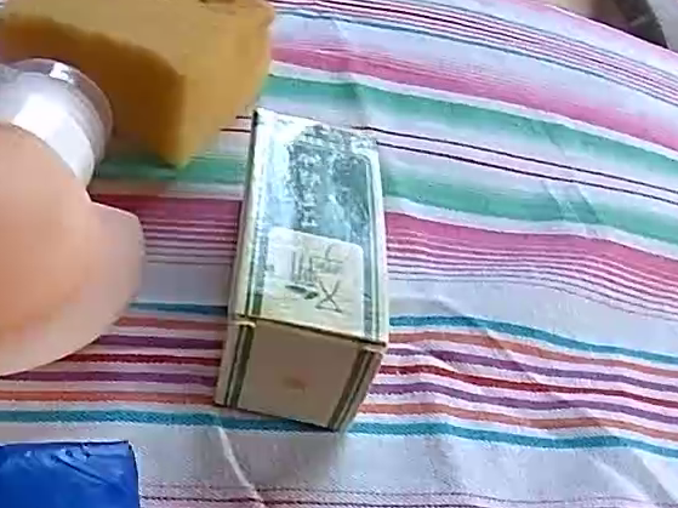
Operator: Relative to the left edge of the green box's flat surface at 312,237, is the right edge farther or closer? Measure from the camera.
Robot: farther
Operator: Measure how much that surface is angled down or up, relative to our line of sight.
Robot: 47° up
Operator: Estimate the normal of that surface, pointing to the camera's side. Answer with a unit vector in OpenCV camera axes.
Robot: x=0.23, y=-0.70, z=-0.68
